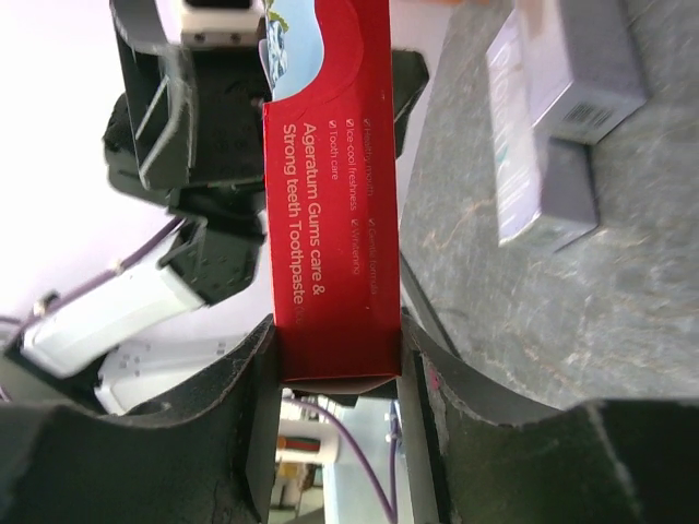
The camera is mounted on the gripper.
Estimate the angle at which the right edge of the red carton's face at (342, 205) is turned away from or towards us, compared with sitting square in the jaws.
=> Towards us by 1°
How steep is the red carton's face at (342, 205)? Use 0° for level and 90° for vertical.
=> 80°
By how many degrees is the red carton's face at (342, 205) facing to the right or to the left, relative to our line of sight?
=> To the left by 1°
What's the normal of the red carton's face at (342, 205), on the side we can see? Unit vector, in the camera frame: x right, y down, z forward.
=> [0.00, 0.03, -1.00]
